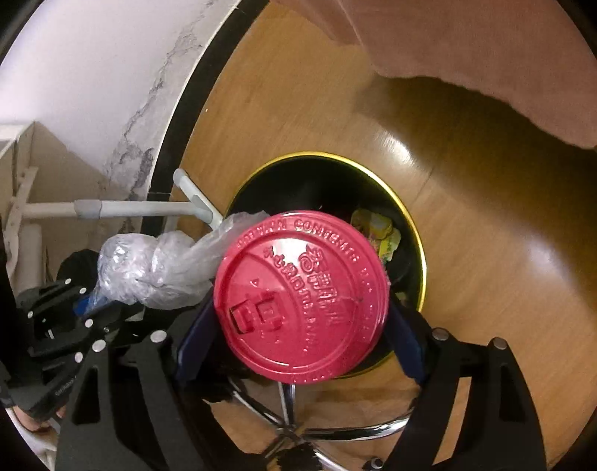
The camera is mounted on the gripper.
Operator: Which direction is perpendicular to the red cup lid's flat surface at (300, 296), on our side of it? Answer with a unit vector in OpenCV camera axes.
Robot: (-0.24, -0.03, -0.97)
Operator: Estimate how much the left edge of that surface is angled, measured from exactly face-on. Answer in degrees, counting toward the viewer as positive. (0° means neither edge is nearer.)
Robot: -14
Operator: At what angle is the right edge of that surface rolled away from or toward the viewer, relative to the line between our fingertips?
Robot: Toward by 14 degrees.
